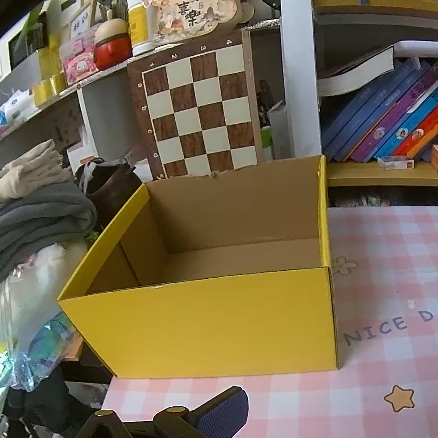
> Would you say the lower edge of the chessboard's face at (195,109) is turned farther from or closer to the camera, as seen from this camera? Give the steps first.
Normal (right, down, forward): [-0.24, 0.49, -0.84]
Result: Farther from the camera
